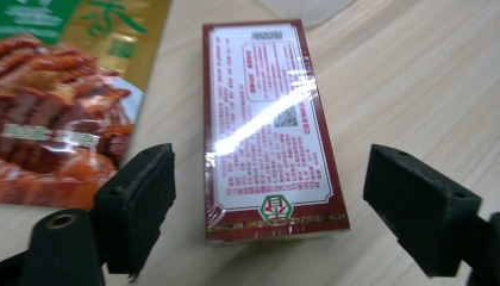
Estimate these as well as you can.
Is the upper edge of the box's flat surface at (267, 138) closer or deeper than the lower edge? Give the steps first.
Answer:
Normal (right, down, forward): (0.01, -0.40, -0.92)
Result: Deeper
